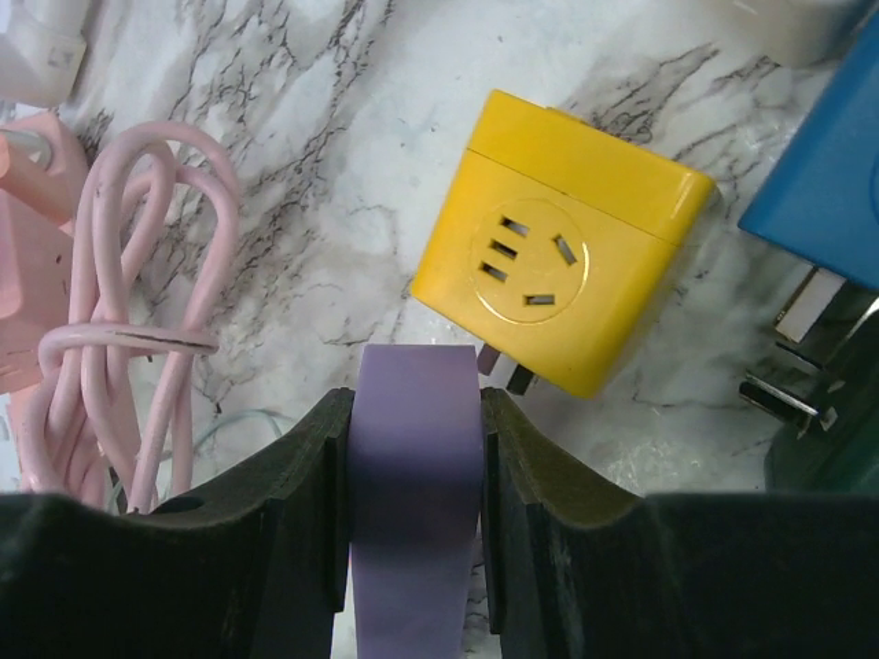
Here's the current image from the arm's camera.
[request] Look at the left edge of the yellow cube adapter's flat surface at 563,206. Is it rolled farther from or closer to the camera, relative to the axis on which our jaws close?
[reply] Farther.
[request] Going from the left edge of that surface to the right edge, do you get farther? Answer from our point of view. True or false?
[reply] False.
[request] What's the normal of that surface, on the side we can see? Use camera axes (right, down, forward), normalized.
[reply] x=-0.50, y=0.12, z=-0.86
